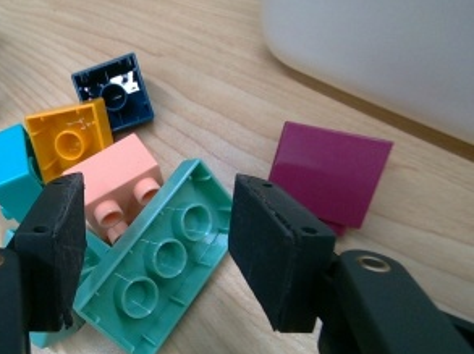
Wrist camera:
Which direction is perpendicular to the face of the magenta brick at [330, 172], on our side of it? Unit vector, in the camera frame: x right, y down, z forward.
x=-0.22, y=0.11, z=-0.97
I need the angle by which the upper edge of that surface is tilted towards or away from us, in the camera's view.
6 degrees towards
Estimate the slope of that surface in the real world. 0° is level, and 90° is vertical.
44 degrees
